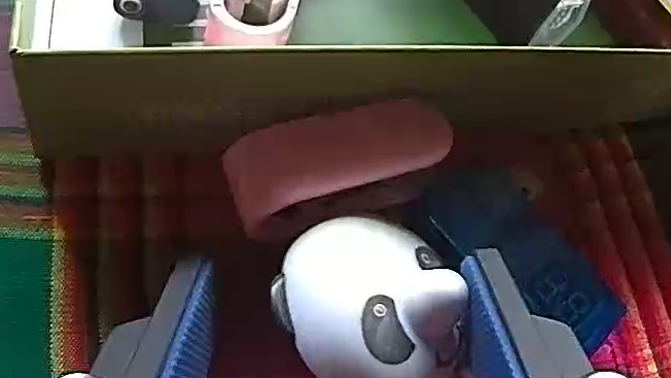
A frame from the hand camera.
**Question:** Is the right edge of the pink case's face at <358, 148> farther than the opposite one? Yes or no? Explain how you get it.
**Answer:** Normal (right, down, forward): [0.16, -0.41, -0.90]
Result: yes

